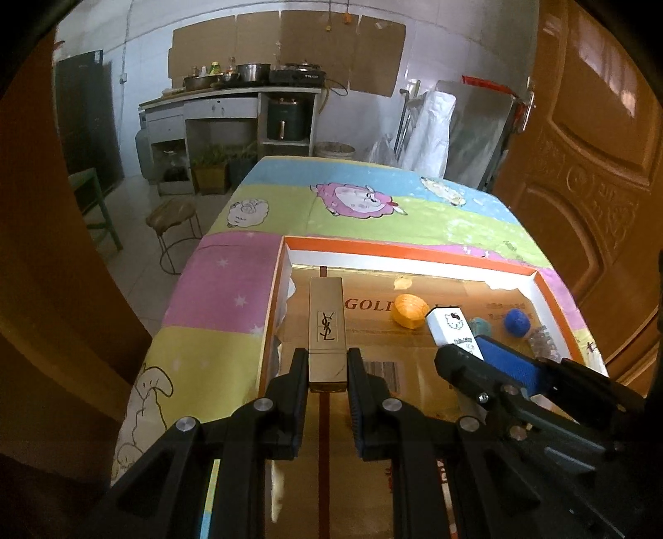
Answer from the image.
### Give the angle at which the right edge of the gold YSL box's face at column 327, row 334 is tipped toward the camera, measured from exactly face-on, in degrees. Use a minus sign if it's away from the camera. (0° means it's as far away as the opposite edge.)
0

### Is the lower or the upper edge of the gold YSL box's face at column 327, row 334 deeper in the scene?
upper

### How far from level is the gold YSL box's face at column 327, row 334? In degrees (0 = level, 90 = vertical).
9°

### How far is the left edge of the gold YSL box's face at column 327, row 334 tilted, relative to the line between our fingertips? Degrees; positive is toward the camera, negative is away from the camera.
-1

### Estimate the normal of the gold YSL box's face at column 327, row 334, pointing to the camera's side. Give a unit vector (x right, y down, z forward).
(0.01, -0.66, -0.76)

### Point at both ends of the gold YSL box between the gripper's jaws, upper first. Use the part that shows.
column 327, row 277 and column 327, row 392

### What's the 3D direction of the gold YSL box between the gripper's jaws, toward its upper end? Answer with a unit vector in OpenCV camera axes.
(-0.01, -0.76, 0.65)

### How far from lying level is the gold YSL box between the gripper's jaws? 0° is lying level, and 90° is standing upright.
6°

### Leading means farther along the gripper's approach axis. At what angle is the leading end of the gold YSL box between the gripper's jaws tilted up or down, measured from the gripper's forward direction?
38° up

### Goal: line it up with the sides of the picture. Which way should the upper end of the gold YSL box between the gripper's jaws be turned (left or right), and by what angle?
0°

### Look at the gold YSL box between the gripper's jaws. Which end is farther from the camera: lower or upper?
upper

